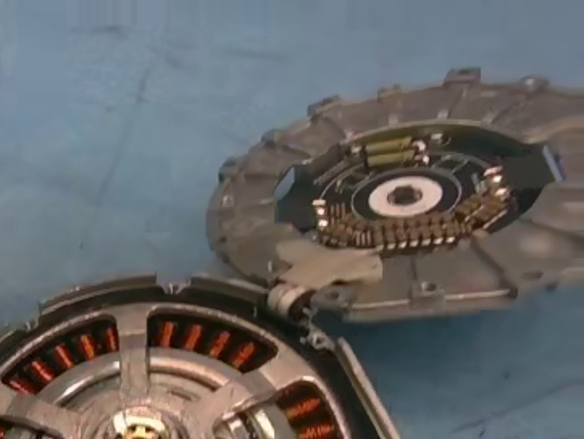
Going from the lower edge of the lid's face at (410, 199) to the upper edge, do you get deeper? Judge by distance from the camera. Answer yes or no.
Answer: yes
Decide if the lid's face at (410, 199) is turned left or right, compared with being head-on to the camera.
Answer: right
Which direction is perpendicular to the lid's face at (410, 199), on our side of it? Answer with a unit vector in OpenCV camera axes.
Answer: [0.11, -0.70, -0.71]
